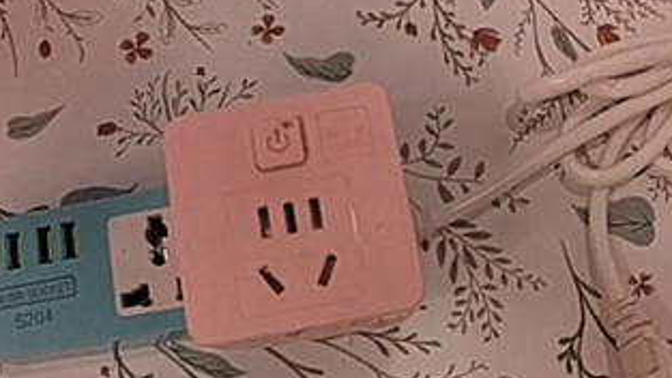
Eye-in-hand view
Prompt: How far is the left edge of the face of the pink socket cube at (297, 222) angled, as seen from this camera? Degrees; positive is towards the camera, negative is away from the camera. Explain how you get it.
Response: Normal (right, down, forward): [-0.03, -0.23, -0.97]
Result: -5

